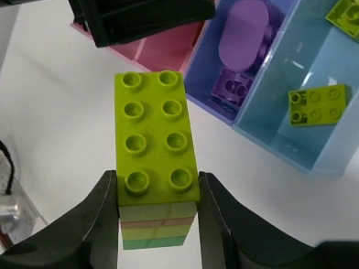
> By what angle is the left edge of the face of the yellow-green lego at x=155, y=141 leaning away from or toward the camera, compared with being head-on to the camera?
toward by 1 degree
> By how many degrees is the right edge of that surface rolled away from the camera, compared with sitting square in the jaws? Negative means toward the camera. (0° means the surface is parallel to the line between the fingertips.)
3
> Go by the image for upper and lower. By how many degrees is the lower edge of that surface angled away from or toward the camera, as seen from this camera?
toward by 33 degrees
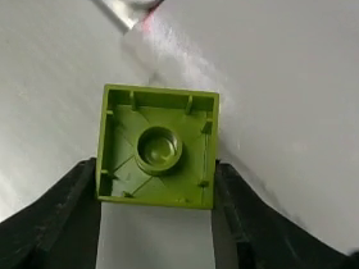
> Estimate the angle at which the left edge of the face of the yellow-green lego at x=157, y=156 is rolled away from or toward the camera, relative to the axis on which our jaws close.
toward by 3 degrees
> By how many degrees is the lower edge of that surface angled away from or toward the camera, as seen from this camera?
toward by 7 degrees
